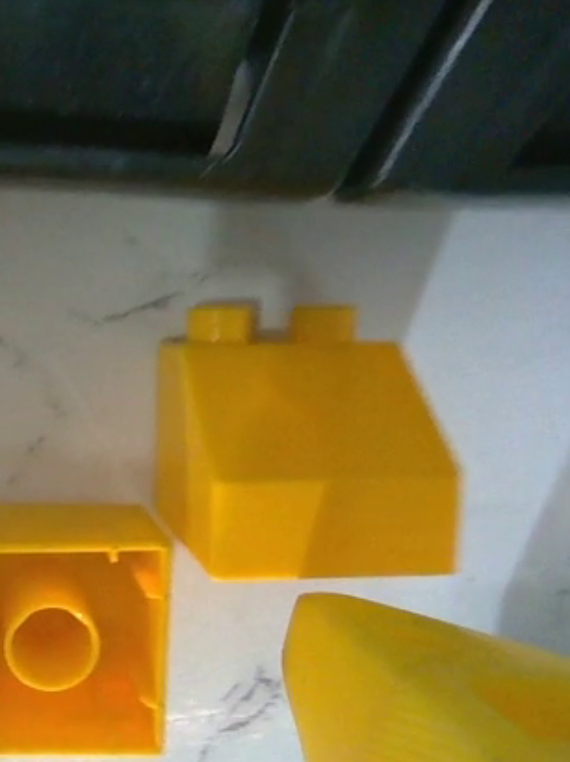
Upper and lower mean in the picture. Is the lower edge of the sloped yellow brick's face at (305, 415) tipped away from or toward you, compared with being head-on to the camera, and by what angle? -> Toward by 39°.
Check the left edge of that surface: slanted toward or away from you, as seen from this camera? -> Toward.
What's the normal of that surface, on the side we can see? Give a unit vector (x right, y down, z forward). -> (0.27, -0.63, -0.73)
